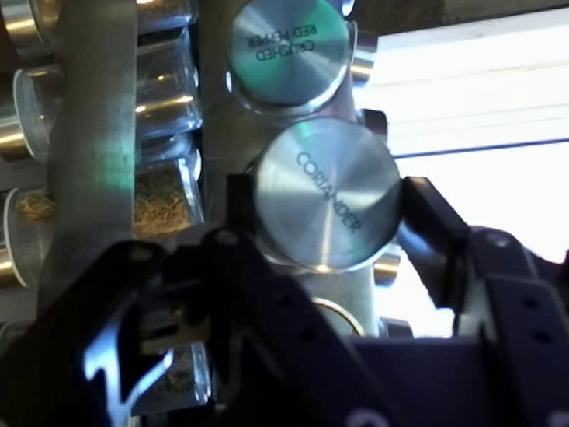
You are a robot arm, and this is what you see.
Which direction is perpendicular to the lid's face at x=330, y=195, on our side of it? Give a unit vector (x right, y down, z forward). x=0.17, y=-0.17, z=-0.97
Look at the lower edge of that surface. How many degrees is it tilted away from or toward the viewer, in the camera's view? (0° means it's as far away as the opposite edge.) 12° toward
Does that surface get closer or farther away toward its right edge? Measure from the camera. farther away
